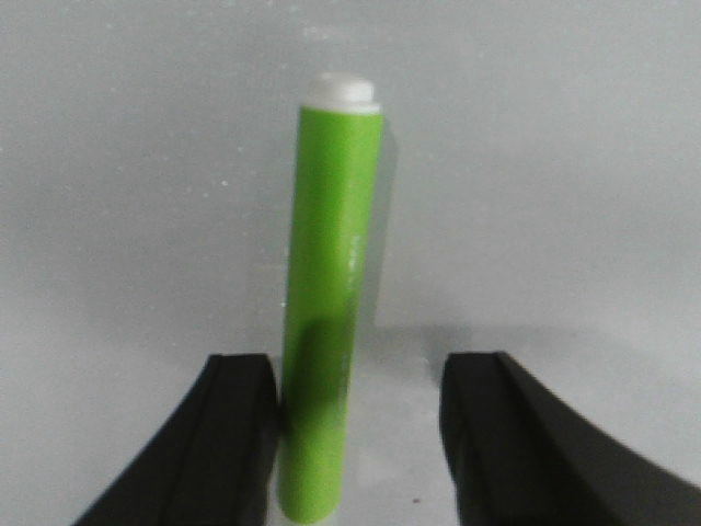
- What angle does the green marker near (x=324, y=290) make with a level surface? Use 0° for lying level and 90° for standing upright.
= 1 degree.
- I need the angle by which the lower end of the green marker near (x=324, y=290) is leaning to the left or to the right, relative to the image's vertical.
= 5 degrees left.
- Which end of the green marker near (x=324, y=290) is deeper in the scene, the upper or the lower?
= Lower.
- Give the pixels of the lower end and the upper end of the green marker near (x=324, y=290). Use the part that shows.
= (x=302, y=523) and (x=344, y=73)
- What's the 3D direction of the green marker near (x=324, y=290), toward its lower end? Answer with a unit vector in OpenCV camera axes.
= [-0.10, 0.92, 0.37]
